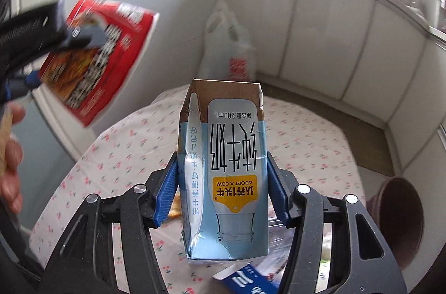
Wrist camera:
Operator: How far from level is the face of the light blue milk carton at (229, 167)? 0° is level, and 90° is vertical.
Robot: 31°
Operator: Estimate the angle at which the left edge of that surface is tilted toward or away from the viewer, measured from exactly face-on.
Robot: Toward by 5°
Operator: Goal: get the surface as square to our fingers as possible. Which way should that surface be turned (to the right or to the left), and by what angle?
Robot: Turn it left by 3°
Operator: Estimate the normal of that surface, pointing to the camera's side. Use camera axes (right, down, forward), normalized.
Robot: (0.05, -0.10, -0.99)
